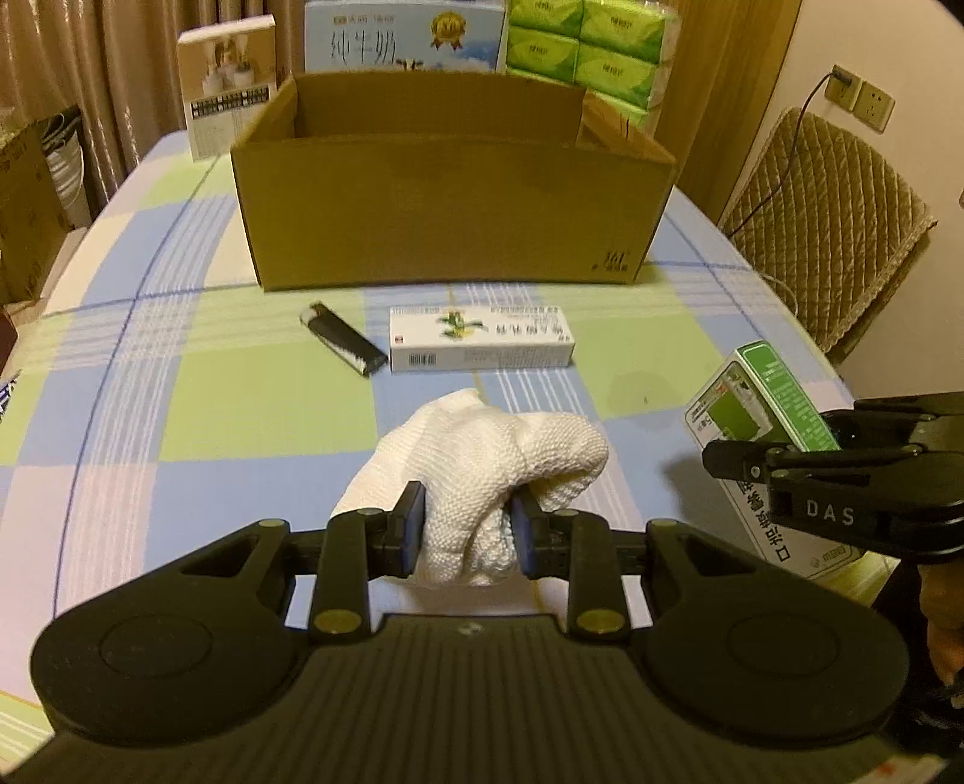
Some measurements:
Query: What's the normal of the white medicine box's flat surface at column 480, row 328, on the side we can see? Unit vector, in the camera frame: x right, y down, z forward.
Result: x=0.13, y=-0.57, z=-0.81
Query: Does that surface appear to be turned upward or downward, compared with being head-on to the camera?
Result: upward
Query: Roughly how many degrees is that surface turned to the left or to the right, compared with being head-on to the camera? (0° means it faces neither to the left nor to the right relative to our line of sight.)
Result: to the right by 10 degrees
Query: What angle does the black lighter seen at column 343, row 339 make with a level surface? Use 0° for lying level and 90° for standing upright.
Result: 2 degrees
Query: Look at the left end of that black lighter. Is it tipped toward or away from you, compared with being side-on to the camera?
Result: away from me
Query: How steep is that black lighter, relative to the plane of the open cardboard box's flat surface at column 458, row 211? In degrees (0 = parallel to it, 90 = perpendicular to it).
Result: 51 degrees
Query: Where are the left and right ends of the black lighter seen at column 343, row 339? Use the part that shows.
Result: column 306, row 307 and column 380, row 371
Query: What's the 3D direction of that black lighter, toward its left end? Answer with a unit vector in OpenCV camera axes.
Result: x=-0.75, y=-0.57, z=0.34
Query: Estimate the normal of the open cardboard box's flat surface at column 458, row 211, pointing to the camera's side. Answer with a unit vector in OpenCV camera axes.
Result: x=0.16, y=0.81, z=-0.56
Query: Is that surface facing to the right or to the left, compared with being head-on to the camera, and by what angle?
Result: to the right by 8 degrees
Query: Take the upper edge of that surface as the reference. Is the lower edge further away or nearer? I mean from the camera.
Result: further away
